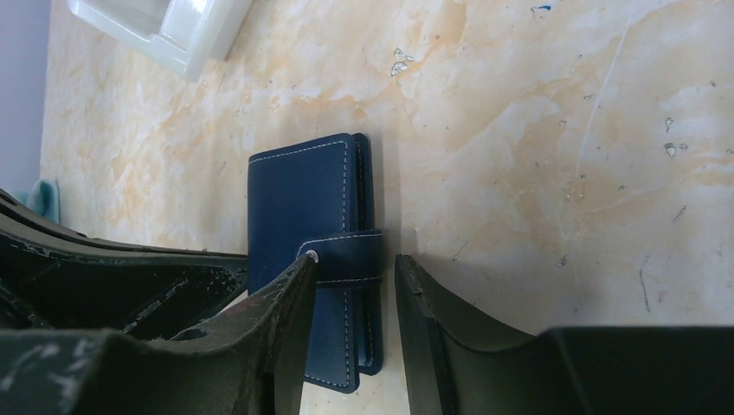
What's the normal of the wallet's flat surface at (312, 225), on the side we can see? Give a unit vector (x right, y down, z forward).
(-0.61, -0.08, -0.79)
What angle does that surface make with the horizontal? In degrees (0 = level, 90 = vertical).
1°
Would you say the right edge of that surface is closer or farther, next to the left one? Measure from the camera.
Closer
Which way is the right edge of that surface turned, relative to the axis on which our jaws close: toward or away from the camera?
Toward
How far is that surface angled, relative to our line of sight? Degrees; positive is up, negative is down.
3
